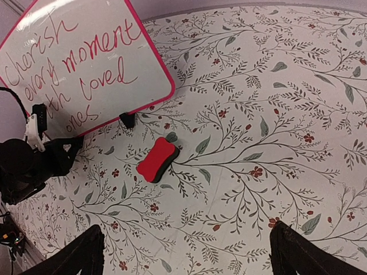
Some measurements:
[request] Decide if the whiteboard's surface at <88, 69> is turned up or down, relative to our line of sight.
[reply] Down
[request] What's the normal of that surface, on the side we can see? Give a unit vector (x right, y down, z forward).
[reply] (-0.04, 0.66, -0.75)
